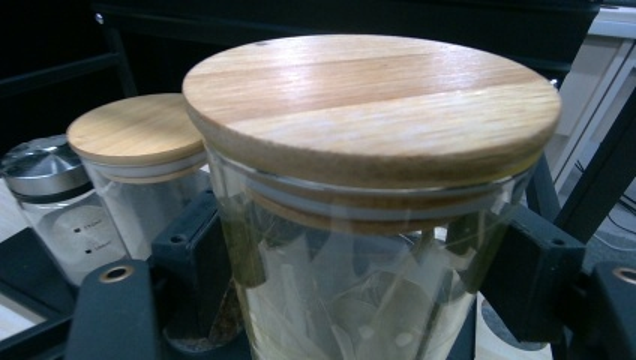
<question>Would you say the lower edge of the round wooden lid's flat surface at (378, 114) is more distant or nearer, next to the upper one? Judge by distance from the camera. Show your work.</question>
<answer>Normal (right, down, forward): x=0.01, y=-0.80, z=-0.60
Result: Nearer</answer>
